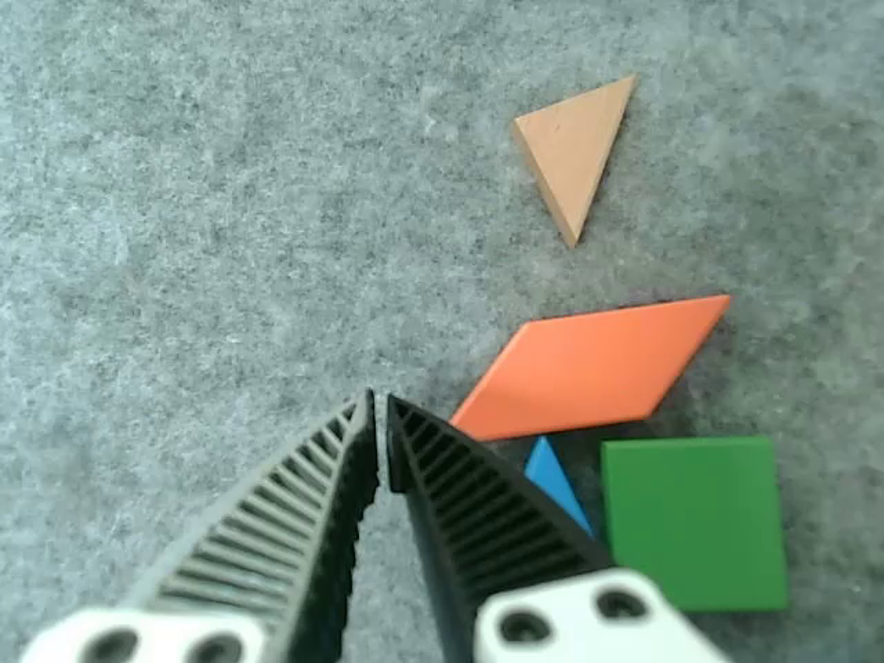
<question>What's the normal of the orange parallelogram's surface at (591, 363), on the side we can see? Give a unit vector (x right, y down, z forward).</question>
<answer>x=-0.09, y=-0.24, z=-0.97</answer>
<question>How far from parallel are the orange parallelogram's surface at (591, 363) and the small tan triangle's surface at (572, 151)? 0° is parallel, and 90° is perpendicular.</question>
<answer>3°.</answer>
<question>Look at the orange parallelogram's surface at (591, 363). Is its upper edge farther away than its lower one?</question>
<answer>Yes.</answer>
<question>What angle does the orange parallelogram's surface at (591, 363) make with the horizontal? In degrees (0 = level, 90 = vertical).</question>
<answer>5°.</answer>
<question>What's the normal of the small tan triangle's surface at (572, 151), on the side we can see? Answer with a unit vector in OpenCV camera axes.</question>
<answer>x=-0.05, y=-0.20, z=-0.98</answer>
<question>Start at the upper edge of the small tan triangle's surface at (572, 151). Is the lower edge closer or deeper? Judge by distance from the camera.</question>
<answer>Closer.</answer>
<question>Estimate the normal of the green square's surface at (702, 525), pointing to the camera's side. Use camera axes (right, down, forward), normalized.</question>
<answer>x=-0.06, y=-0.18, z=-0.98</answer>
